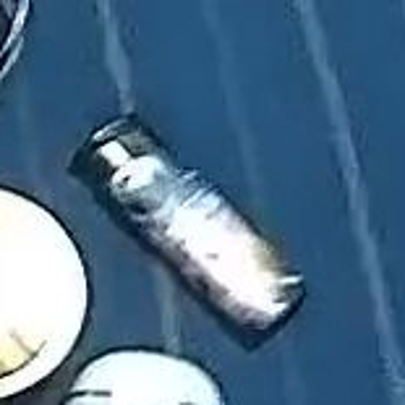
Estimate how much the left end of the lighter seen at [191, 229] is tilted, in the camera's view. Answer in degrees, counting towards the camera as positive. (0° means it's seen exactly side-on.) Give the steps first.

Ends: left [95, 139]; right [288, 318]
Axis, right to left (right, down, forward): (-0.73, -0.68, 0.06)
Result: -3

